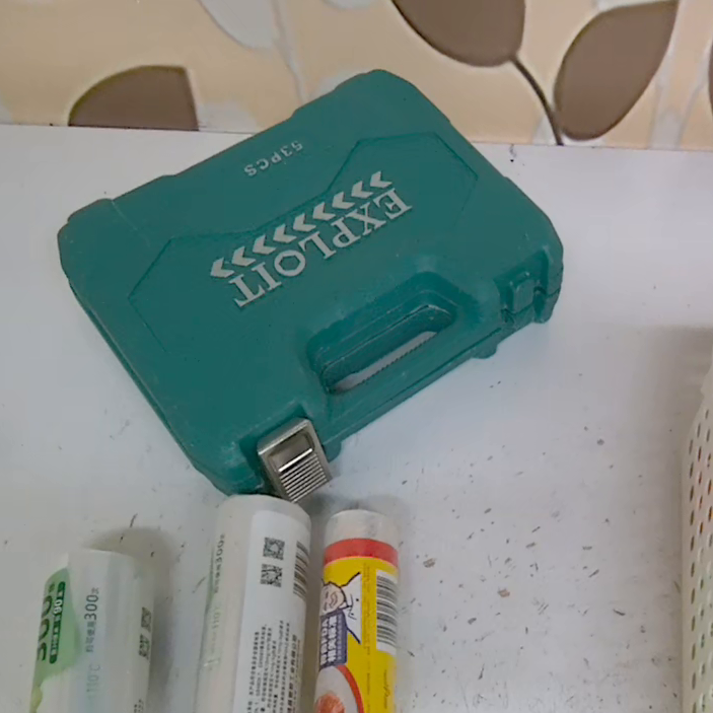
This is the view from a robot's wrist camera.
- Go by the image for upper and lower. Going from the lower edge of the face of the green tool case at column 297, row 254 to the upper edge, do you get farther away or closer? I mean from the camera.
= Farther away.
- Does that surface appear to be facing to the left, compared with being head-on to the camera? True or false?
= True.
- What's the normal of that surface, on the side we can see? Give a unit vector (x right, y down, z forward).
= (-0.12, -0.64, -0.76)
